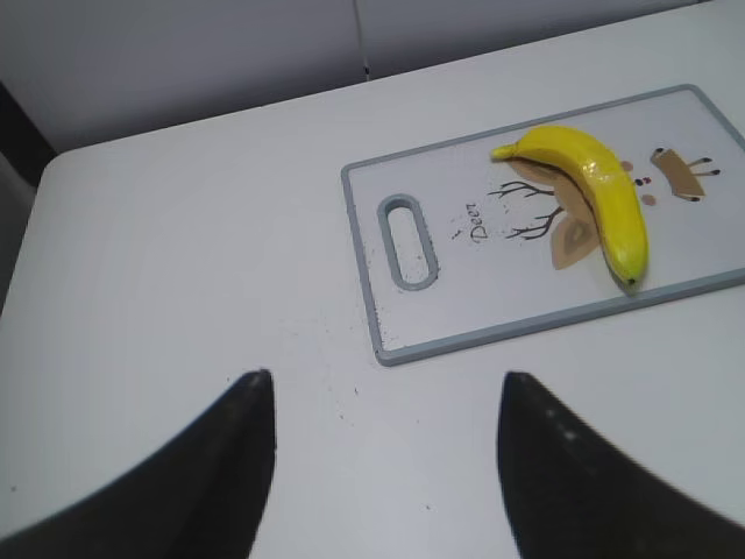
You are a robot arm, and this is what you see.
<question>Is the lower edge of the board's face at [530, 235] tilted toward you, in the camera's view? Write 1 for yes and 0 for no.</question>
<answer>1</answer>
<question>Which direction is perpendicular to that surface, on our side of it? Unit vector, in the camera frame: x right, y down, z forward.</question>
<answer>(-0.19, -0.56, -0.81)</answer>
